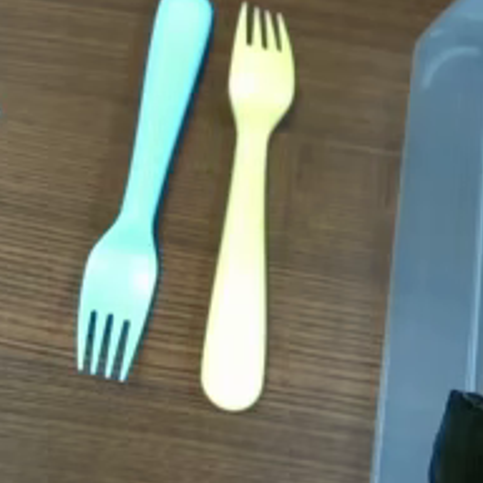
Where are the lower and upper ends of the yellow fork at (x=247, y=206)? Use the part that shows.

(x=228, y=409) and (x=264, y=7)

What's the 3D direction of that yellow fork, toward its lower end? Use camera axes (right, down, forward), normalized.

(-0.10, 0.97, -0.22)

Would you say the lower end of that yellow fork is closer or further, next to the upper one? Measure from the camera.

closer

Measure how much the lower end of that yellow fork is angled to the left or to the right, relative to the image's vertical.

to the left by 5 degrees

